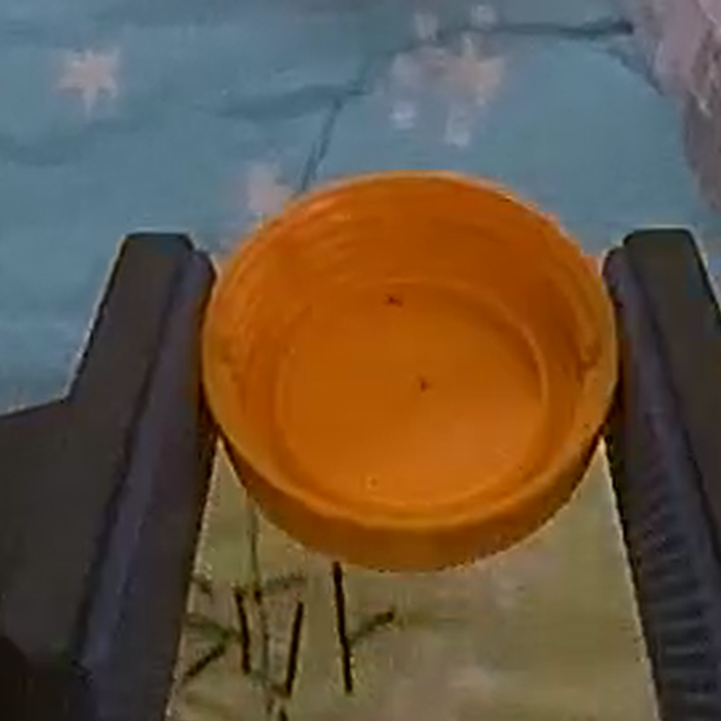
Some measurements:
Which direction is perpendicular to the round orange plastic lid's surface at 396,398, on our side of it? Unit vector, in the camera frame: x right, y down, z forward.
(-0.03, -0.50, -0.87)
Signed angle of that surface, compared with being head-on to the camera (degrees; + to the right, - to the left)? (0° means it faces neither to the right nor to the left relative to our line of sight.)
-1
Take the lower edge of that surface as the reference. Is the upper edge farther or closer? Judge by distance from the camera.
farther
